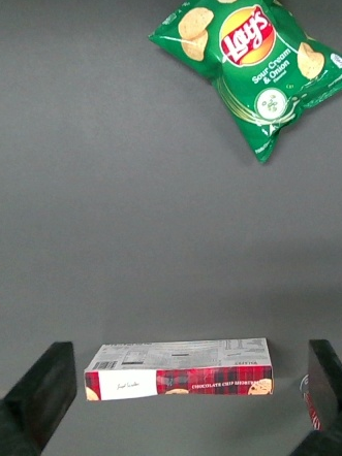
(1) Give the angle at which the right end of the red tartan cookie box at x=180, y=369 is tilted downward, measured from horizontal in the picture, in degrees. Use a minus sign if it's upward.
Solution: -2
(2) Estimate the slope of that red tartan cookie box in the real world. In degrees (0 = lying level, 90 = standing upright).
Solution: 2°
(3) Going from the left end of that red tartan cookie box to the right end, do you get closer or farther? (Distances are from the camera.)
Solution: closer
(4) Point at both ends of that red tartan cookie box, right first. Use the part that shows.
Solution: x=272, y=366 and x=85, y=372
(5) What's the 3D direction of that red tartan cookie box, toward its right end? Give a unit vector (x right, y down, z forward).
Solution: [0.99, -0.05, -0.16]
